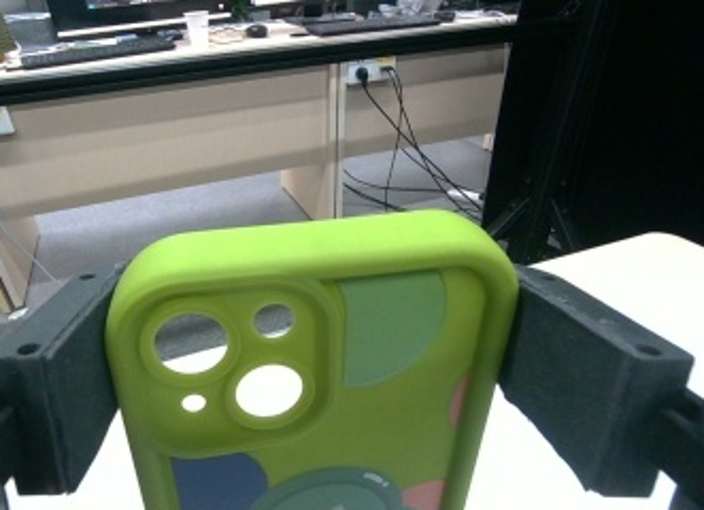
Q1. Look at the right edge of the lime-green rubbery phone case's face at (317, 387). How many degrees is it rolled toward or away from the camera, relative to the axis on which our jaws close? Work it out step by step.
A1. Normal (right, down, forward): x=0.26, y=0.36, z=-0.90
Line between the fingertips: x=0.98, y=0.00, z=0.17
Result: away by 6 deg

